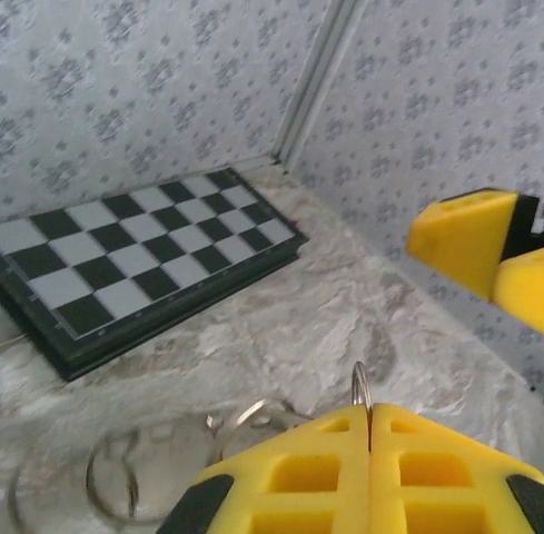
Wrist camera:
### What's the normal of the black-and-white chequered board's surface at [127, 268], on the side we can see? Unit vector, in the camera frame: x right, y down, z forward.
x=0.32, y=-0.66, z=-0.68

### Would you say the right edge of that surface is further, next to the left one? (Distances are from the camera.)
yes

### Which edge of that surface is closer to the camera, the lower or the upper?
lower

